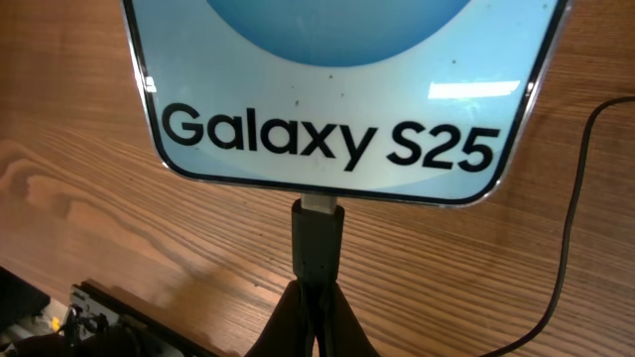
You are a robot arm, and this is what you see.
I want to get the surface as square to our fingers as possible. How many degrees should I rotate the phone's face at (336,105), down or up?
turn it 2° up
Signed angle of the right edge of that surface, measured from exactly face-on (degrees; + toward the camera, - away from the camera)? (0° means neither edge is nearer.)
4
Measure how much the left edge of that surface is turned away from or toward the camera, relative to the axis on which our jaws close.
7° away
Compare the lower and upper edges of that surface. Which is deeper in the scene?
lower
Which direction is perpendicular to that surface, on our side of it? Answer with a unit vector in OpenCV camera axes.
[-0.12, 0.45, -0.89]
